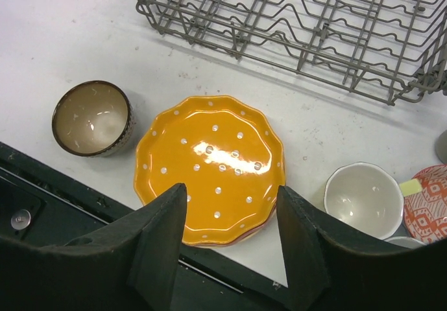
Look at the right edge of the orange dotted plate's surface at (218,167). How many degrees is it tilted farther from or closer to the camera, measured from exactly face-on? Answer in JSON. {"direction": "closer", "degrees": 8}
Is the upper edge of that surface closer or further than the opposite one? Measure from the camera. further
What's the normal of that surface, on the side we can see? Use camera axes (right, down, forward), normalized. x=-0.12, y=-0.22, z=-0.97
